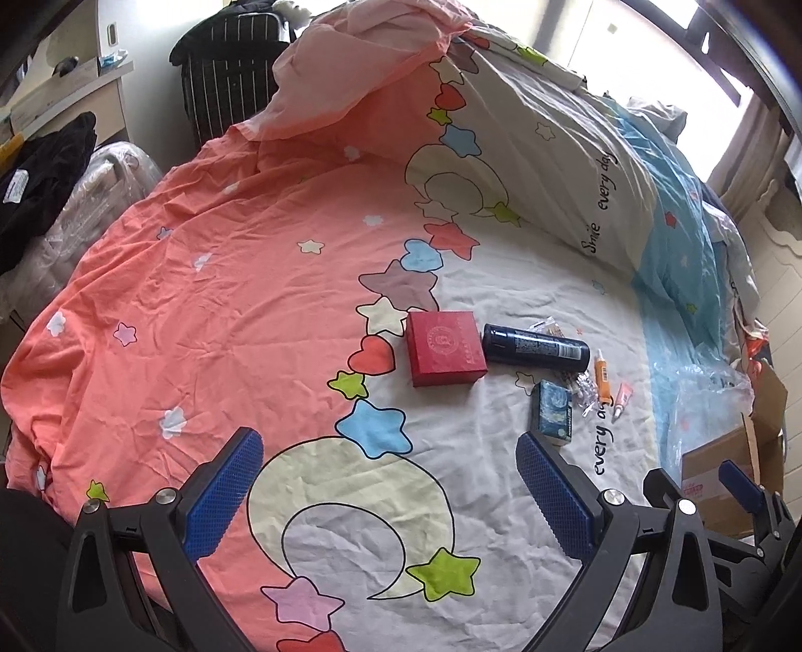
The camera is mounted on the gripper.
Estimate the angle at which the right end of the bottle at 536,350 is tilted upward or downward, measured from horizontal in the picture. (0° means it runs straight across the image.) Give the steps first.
Ends: right 589,359; left 481,341
Result: 9° down
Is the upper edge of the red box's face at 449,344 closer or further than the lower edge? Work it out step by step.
Normal (right, down, forward): (0.16, -0.53, -0.83)
Result: further
